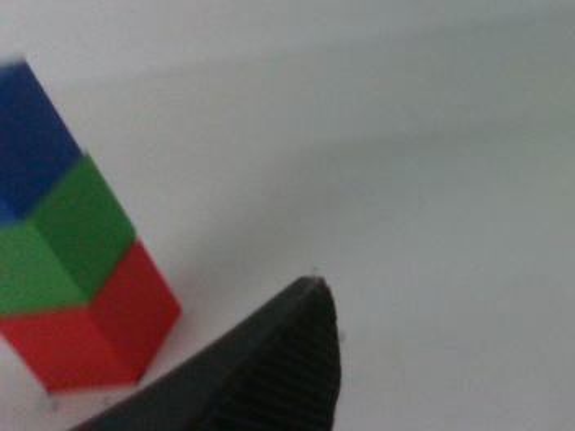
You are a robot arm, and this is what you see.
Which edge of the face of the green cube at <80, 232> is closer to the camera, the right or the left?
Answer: The left edge
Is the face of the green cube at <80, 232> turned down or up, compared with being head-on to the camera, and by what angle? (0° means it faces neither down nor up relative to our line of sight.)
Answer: Up by 6°
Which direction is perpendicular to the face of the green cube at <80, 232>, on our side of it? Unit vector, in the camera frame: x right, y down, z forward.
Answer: [0.88, -0.09, -0.47]
